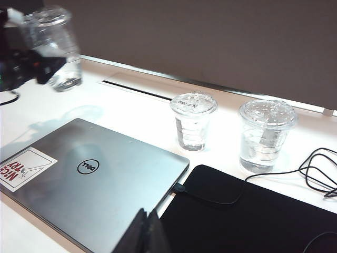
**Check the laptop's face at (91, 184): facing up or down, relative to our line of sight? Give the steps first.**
Normal (right, down, forward): (-0.03, -0.82, -0.57)
Result: up

